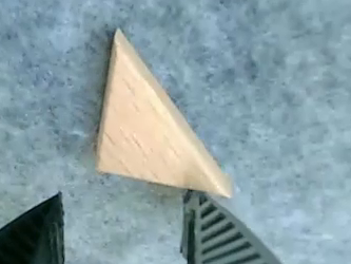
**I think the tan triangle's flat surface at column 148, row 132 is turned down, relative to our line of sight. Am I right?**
yes

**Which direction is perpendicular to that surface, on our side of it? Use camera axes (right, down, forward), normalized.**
(0.02, 0.49, -0.87)

